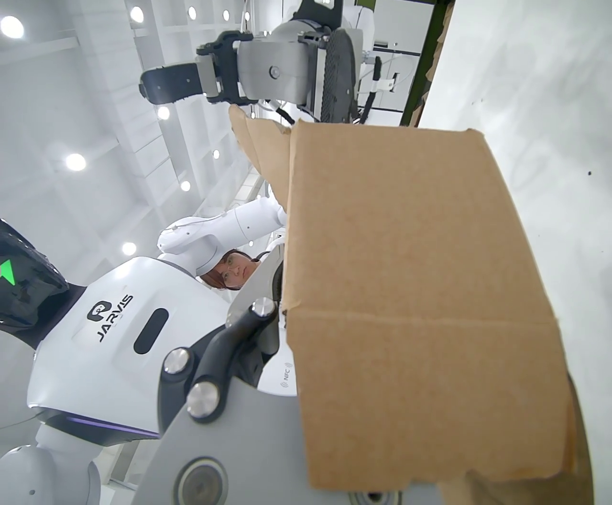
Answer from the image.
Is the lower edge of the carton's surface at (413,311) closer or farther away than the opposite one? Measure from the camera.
closer
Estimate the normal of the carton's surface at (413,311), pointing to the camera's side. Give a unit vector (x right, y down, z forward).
x=-0.01, y=-0.41, z=-0.91
